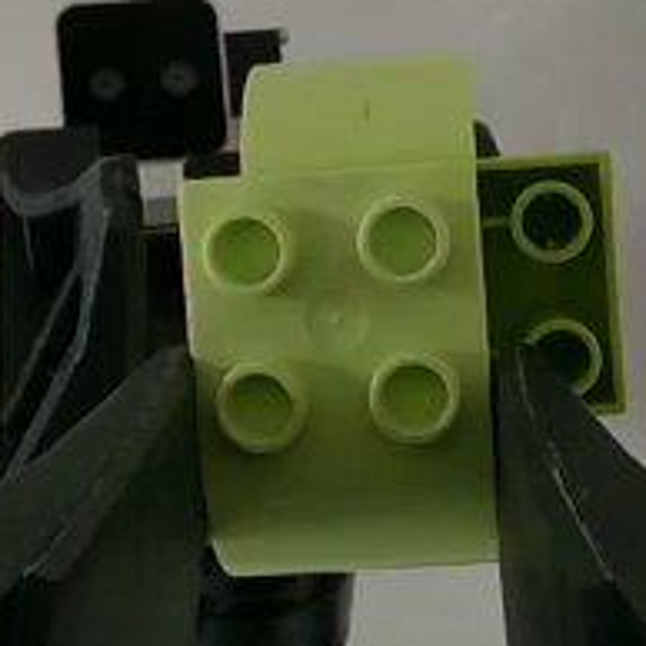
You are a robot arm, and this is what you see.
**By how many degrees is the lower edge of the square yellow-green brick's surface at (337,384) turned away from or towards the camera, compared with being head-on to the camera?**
Away by 7 deg

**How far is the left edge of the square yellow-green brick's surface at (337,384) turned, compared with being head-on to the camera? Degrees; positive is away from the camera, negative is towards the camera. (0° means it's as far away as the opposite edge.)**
5

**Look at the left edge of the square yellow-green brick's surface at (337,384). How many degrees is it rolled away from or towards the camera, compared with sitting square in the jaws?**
Away by 2 deg

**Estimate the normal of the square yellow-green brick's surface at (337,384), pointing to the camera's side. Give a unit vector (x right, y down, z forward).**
[-0.10, 0.07, -0.99]

